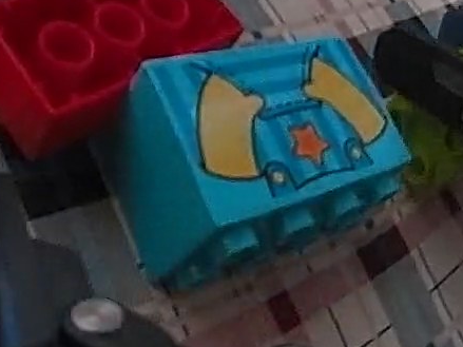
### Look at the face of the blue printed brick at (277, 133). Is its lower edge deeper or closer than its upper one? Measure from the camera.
Closer.

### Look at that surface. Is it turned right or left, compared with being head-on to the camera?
Right.

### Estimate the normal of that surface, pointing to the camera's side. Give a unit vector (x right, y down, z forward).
[0.48, -0.47, -0.74]

